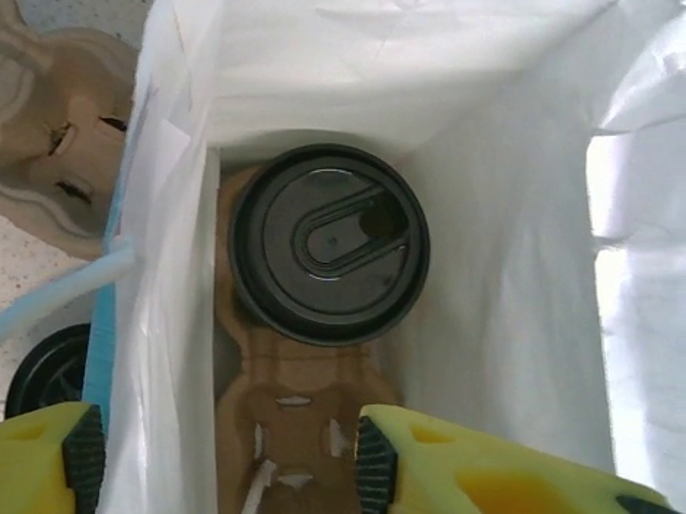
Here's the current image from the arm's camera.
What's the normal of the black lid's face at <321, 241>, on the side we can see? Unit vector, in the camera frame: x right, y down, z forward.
[0.26, -0.10, -0.96]
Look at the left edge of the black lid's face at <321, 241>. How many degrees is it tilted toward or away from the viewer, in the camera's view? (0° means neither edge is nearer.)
toward the viewer by 13 degrees
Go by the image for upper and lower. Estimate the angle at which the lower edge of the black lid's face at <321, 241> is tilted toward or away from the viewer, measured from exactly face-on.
toward the viewer by 7 degrees
